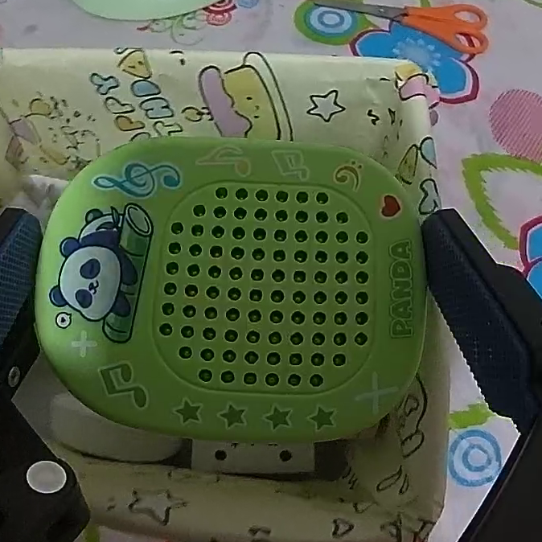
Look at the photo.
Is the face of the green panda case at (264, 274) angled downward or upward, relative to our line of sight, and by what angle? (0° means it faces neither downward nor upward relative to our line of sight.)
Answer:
up by 9 degrees
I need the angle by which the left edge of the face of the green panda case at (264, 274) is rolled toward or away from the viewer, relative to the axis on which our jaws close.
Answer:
away by 1 degree
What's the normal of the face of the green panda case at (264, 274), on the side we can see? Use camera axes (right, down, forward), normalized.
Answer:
(0.07, -0.16, -0.99)
